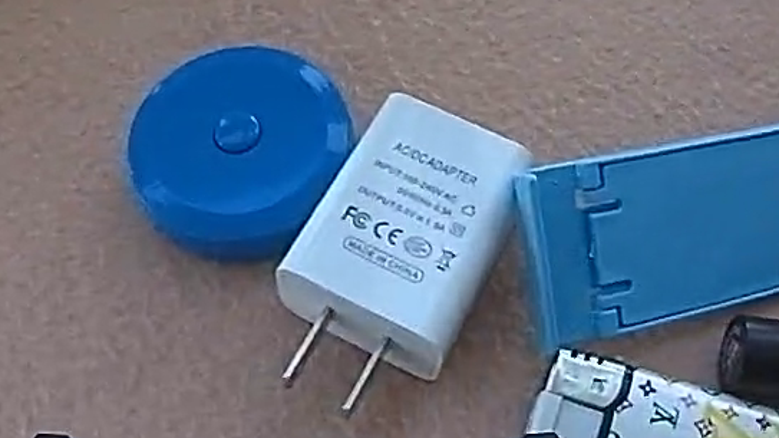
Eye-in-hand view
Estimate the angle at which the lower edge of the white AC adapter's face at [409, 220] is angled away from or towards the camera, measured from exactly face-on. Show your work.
Normal (right, down, forward): (0.02, -0.46, -0.89)
Result: Towards by 27 degrees
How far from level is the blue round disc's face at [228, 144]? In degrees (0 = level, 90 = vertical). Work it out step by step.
Normal (right, down, forward): (0.02, -0.42, -0.91)
Up: (0.01, -0.44, -0.90)
Result: 2 degrees
